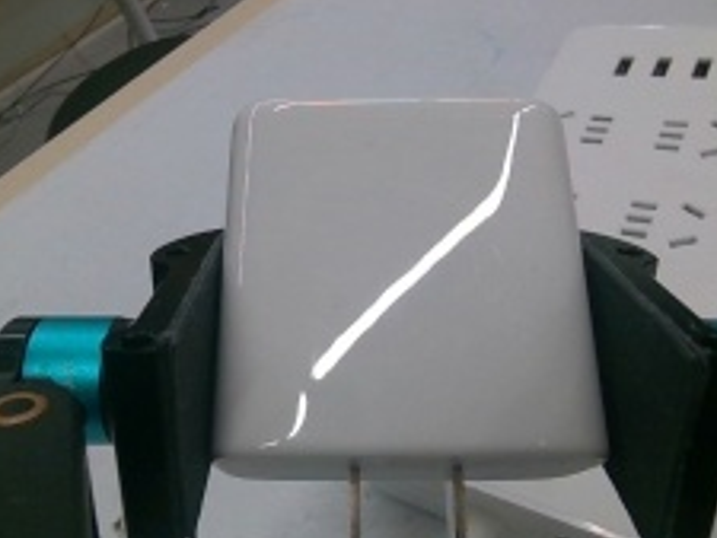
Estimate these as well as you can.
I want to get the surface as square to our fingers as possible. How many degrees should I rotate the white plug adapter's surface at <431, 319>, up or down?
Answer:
turn it down by 41°
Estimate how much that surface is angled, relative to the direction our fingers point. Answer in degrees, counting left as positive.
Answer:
1
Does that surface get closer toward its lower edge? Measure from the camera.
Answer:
yes
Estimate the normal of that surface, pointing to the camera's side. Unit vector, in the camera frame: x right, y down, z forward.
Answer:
x=0.02, y=-0.39, z=-0.92
